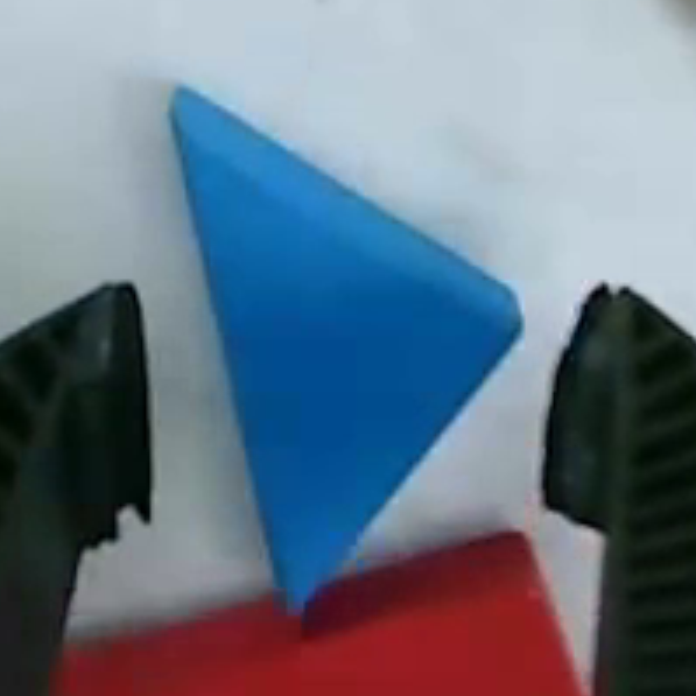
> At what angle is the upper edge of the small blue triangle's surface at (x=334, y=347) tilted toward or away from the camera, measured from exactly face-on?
toward by 24 deg
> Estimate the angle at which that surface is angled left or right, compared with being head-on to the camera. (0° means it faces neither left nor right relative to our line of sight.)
left by 1 deg
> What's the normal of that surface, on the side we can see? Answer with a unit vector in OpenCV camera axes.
x=0.00, y=0.41, z=-0.91
